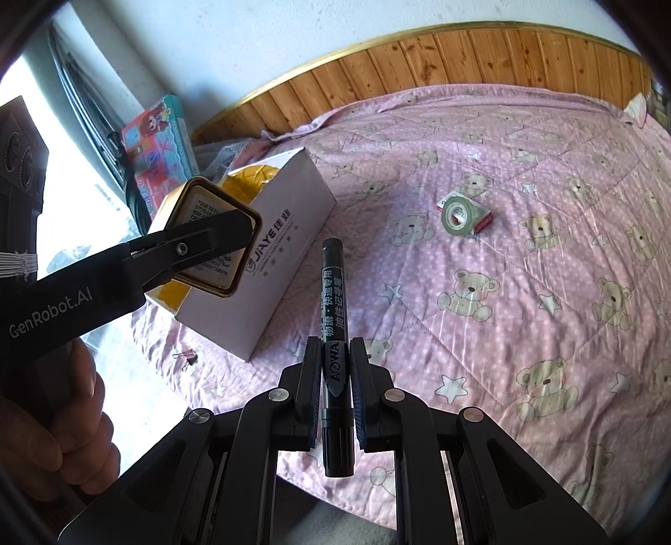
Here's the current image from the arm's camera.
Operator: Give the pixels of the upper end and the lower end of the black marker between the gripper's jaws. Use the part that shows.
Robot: <332, 238> and <339, 477>
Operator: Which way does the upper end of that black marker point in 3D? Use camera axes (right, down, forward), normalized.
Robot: (-0.03, -0.78, 0.62)
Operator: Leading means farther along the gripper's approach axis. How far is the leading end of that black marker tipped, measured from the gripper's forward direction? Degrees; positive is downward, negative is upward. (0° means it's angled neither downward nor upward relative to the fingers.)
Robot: -38
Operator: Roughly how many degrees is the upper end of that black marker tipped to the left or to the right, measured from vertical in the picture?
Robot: 2° left
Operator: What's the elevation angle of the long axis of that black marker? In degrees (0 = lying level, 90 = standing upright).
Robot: 2°
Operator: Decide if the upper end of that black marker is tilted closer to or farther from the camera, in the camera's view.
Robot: Farther
